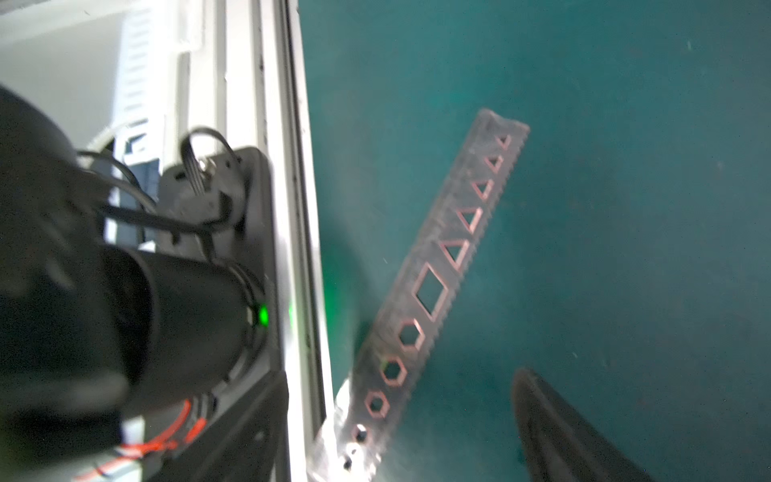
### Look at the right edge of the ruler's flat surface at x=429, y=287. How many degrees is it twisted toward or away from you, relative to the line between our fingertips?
toward me by 7 deg

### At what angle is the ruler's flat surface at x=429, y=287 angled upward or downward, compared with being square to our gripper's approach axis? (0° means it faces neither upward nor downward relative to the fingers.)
upward by 42 deg

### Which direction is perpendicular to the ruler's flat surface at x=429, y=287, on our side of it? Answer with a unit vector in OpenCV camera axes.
x=-0.15, y=-0.26, z=-0.95

